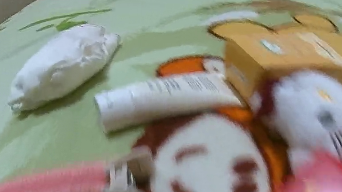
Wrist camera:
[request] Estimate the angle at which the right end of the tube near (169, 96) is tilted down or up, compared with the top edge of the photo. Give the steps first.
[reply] Ends: right (240, 84); left (99, 116)
Result: Up by 13°.
